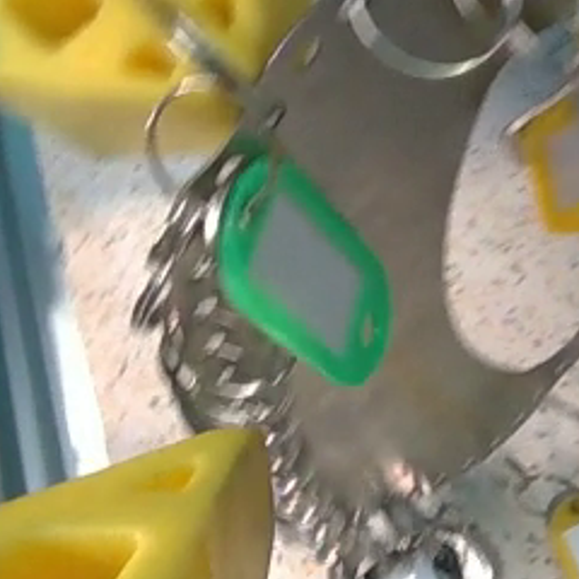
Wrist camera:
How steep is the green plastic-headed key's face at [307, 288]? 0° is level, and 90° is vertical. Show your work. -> Normal (right, down, forward): x=0.71, y=0.18, z=-0.68
Up: x=-0.41, y=-0.44, z=-0.80
Result: 79°
